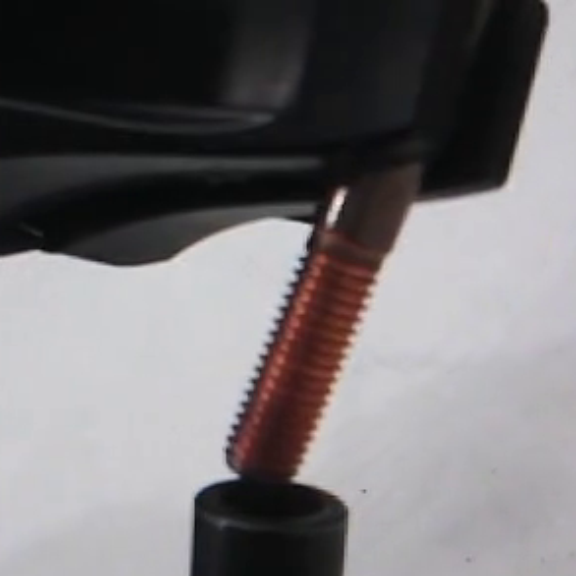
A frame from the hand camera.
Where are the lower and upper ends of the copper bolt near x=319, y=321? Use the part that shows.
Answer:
x=254, y=481 and x=387, y=152
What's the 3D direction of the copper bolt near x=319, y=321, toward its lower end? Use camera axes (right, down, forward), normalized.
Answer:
[-0.36, 0.92, 0.16]
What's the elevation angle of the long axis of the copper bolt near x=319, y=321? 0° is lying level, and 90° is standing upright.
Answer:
28 degrees
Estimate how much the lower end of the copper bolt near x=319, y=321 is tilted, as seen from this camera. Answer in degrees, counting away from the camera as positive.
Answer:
11
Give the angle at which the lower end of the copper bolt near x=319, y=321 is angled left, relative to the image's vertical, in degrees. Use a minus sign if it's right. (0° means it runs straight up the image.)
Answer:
22
